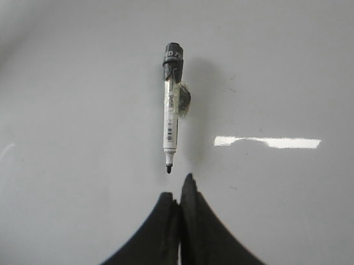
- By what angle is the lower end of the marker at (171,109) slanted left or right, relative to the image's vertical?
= left by 2 degrees
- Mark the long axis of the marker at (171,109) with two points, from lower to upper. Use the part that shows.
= (169,173) and (174,43)
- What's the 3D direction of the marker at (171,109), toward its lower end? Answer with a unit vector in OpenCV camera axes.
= [-0.04, 1.00, 0.06]
